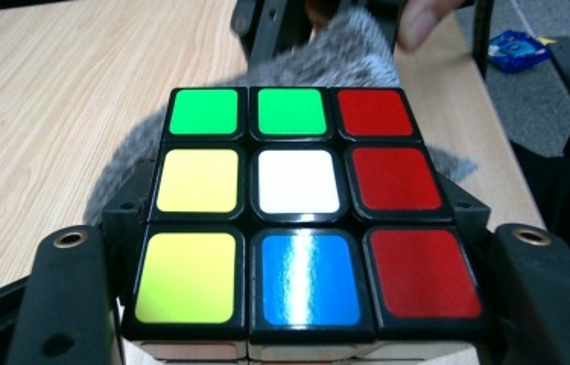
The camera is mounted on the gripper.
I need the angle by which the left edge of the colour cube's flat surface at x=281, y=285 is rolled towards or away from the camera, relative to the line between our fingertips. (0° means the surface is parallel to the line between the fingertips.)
1° away.
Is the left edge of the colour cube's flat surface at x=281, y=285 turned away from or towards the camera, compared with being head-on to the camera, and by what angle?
3° towards.
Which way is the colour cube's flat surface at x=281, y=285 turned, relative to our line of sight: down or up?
Up.
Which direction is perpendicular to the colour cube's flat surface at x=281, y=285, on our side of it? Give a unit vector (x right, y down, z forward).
x=0.05, y=-0.56, z=-0.83
